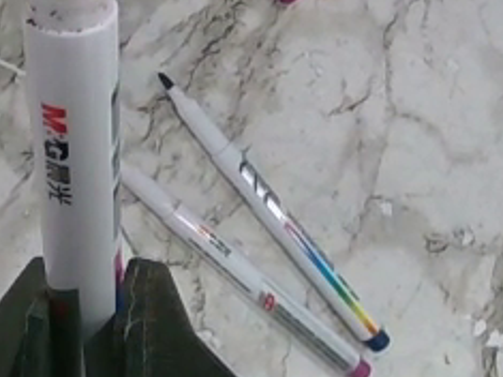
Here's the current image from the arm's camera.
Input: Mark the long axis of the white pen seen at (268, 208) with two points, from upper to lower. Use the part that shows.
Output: (158, 74) and (383, 348)
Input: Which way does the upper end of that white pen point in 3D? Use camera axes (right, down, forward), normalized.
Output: [-0.62, -0.76, -0.20]
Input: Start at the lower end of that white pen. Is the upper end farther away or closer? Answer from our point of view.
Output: closer
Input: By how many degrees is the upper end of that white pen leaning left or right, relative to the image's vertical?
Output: 39 degrees left
